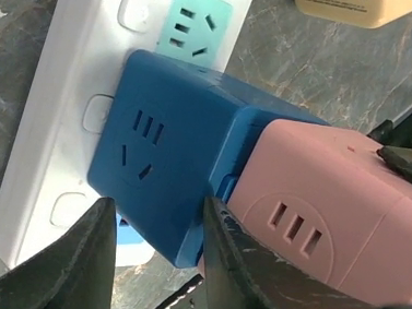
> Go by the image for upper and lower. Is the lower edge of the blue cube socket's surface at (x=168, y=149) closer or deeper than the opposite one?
Closer.
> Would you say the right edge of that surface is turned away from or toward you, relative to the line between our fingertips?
Toward.
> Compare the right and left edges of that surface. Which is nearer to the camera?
Right.
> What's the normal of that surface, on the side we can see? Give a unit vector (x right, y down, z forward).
(-0.63, -0.10, -0.77)
